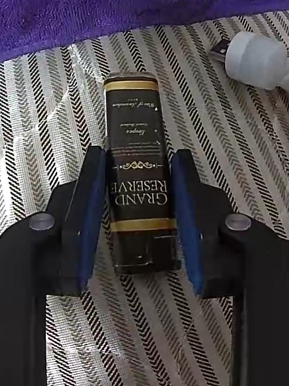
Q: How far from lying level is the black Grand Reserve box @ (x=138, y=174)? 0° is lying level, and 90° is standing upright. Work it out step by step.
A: Ends: lower (x=146, y=273); upper (x=130, y=74)
Axis, upper to lower (right, down, forward): [0.08, 0.98, -0.16]
Up: [0.10, -0.19, -0.98]
Result: 1°
